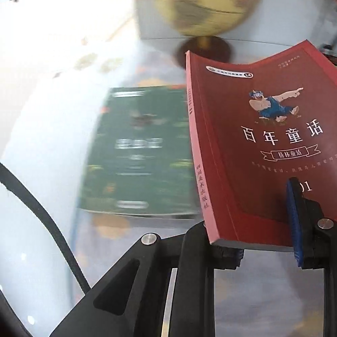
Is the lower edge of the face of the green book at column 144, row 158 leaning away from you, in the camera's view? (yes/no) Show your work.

Normal (right, down, forward): x=-0.19, y=-0.46, z=-0.87
Result: No.

